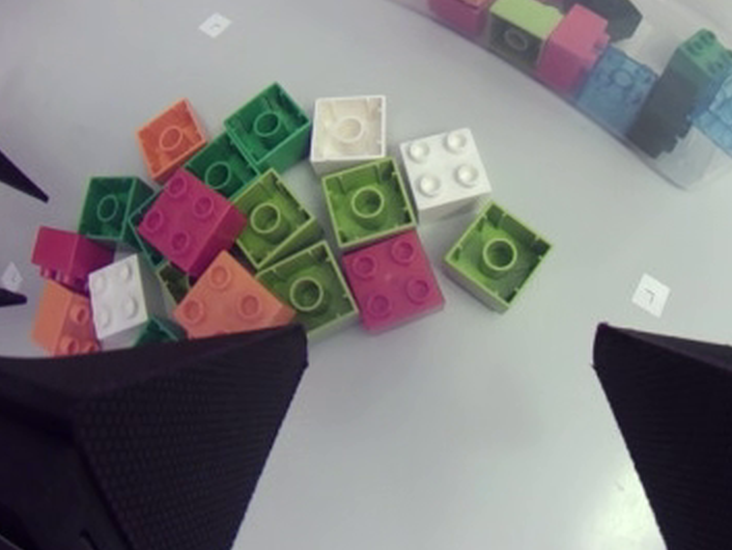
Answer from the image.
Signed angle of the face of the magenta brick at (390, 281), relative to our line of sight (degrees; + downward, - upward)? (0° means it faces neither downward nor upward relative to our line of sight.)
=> -13
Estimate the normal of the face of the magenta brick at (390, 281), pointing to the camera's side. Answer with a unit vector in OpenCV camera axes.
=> (-0.13, -0.23, -0.96)
